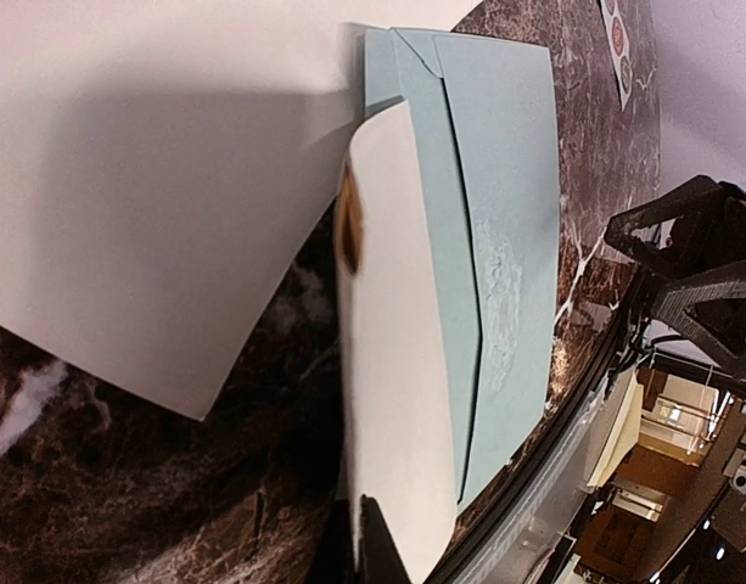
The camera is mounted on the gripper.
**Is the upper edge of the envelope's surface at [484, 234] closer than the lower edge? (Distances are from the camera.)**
yes

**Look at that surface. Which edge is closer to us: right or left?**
the left edge

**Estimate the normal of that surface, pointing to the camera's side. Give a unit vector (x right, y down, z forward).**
(0.71, 0.21, -0.67)

